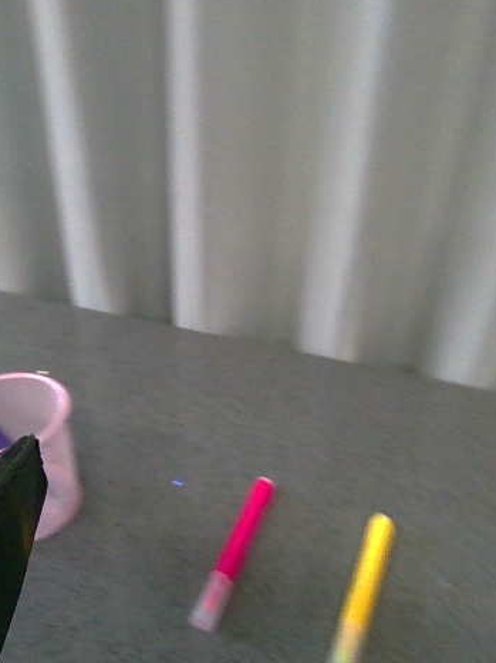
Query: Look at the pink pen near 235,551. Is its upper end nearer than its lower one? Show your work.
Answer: Ends: upper 267,478; lower 201,629
Axis, lower to upper (right, down, forward): (0.33, -0.49, 0.80)
Result: no
